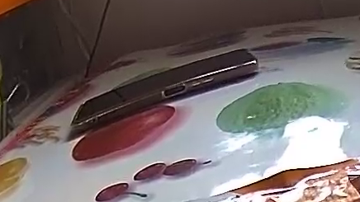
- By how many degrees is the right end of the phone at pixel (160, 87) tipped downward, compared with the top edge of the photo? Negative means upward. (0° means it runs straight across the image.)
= -20
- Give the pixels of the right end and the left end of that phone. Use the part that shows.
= (256, 57) and (68, 125)
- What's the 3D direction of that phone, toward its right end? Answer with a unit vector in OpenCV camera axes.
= x=0.96, y=-0.28, z=0.01
